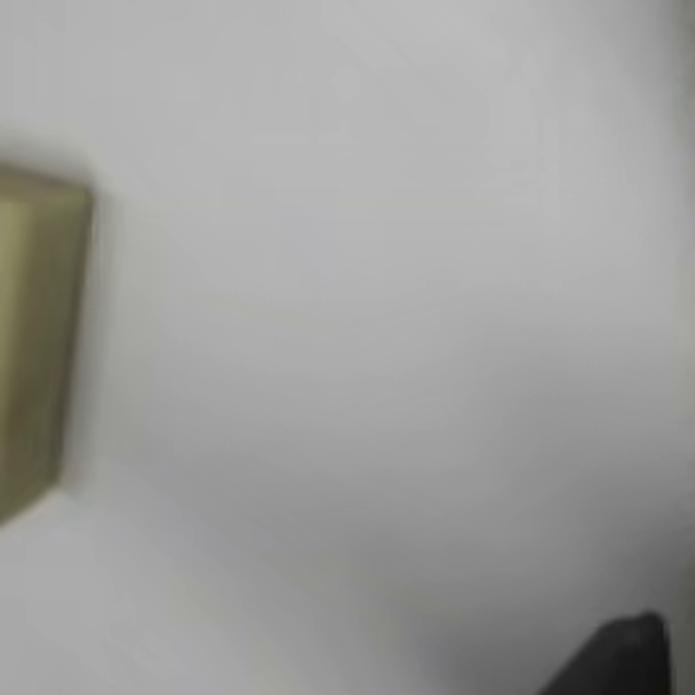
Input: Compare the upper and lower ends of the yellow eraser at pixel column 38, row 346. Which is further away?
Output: the lower end
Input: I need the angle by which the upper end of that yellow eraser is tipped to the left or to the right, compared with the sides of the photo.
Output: 4 deg to the right
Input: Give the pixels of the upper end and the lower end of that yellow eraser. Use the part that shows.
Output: column 50, row 171 and column 26, row 522
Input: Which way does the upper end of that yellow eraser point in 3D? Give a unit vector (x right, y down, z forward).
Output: (0.12, -0.94, -0.32)
